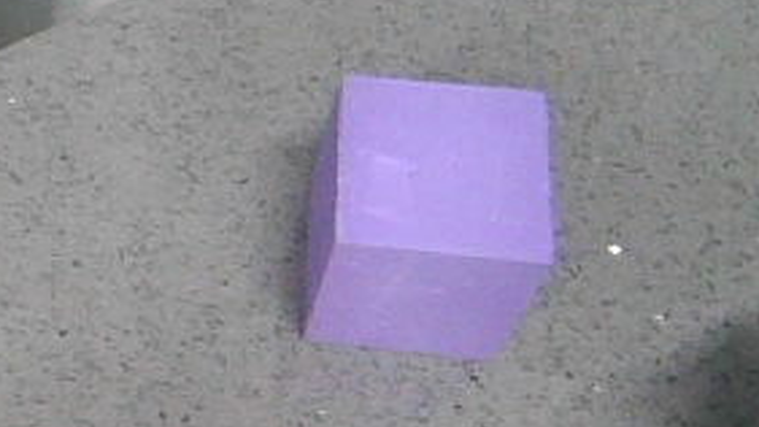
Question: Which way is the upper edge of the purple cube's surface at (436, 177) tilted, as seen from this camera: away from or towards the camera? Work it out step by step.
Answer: Normal (right, down, forward): [0.21, -0.53, -0.82]
Result: Away.

